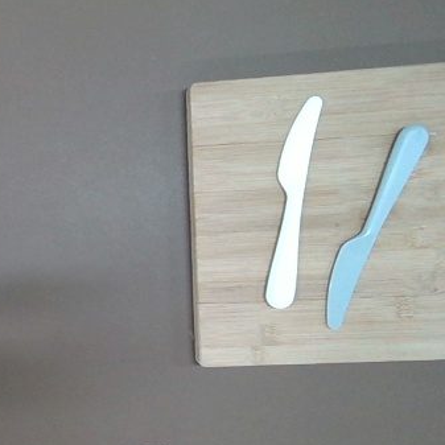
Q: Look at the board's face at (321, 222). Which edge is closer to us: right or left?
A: Left.
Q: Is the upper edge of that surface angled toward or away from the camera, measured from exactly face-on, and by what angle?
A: 1° away.
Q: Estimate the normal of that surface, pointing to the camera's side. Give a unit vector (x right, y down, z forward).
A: x=0.27, y=-0.02, z=-0.96
